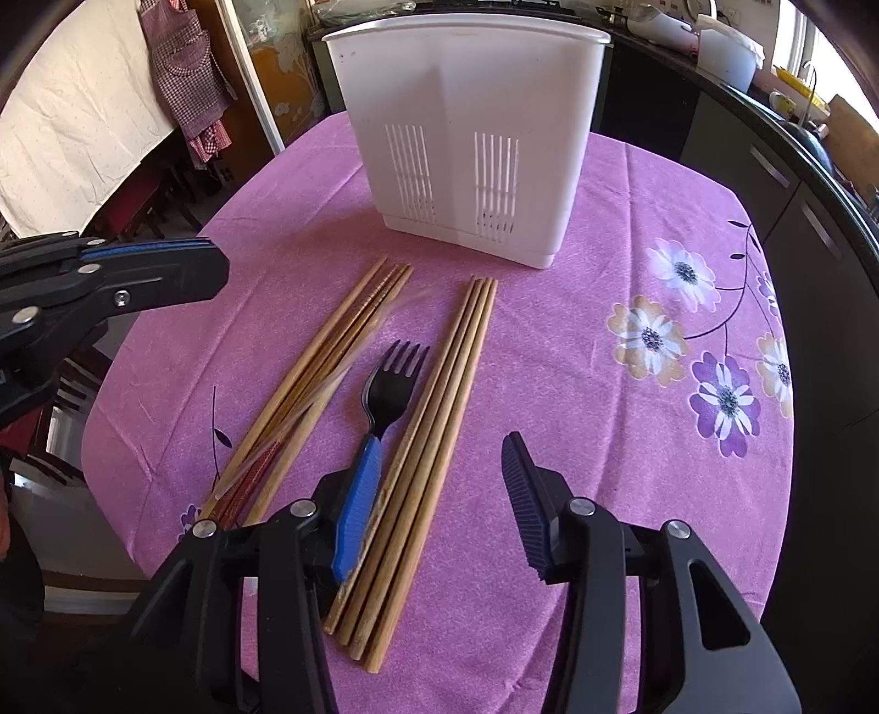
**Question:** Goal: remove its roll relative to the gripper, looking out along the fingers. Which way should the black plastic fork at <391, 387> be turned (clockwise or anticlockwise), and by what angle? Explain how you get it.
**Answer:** Ends: upper <411, 339>; lower <371, 436>
Axis, lower to upper (right, down, forward): x=0.31, y=-0.84, z=0.43
Fingers: x=-0.01, y=-0.24, z=0.97
Result: turn it 24° anticlockwise

